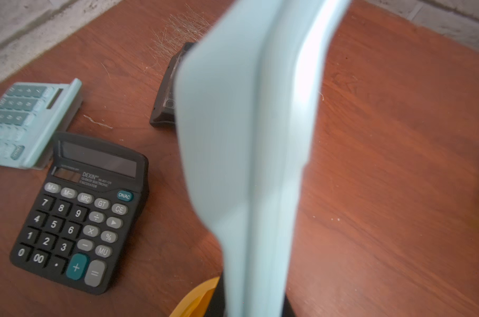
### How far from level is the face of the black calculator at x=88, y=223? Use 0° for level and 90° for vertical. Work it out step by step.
Normal (right, down, forward): (-0.09, -0.24, -0.97)
Up: (-0.05, -0.37, -0.93)
Result: 9°

